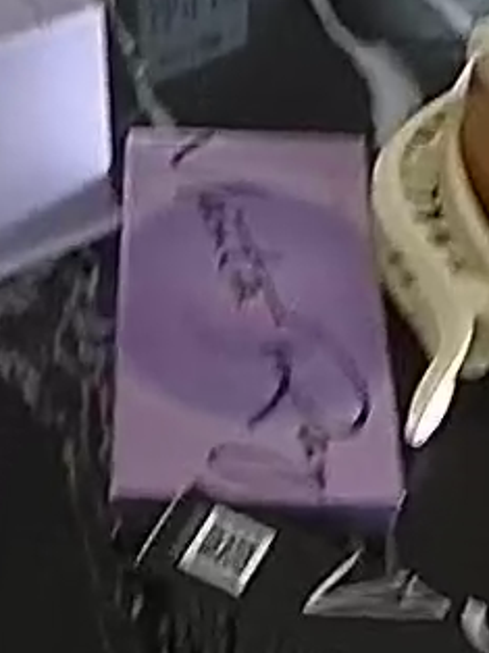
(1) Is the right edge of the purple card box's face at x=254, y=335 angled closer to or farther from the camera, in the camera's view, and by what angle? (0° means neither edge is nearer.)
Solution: 6 degrees farther
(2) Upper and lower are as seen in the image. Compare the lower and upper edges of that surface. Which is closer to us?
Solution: lower
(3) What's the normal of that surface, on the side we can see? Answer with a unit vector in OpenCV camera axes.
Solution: x=0.08, y=-0.60, z=-0.79
